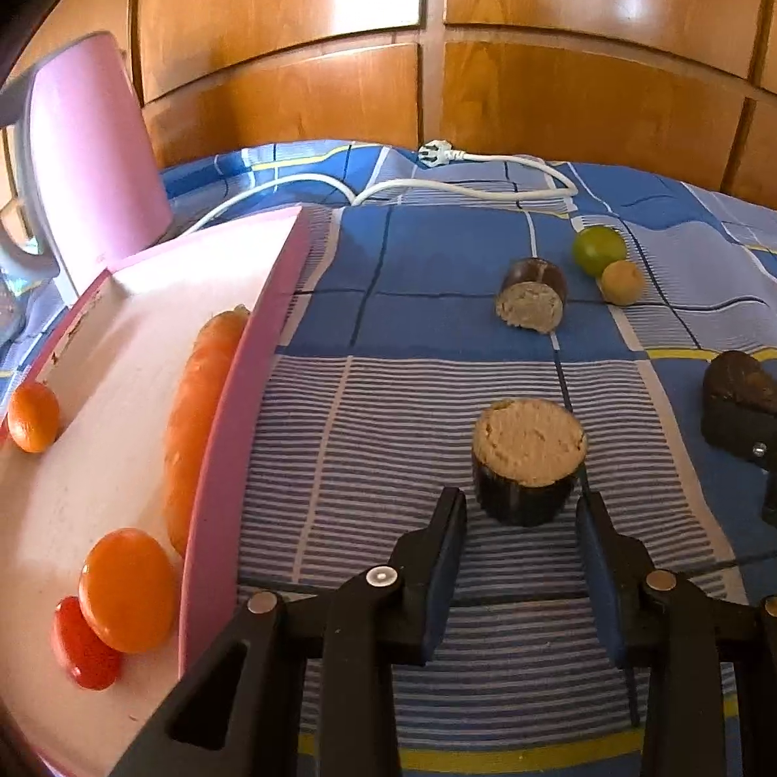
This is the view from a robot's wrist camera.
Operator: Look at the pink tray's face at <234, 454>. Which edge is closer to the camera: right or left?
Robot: left
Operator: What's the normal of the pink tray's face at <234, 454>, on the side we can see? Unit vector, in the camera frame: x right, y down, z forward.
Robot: x=1.00, y=-0.07, z=-0.03
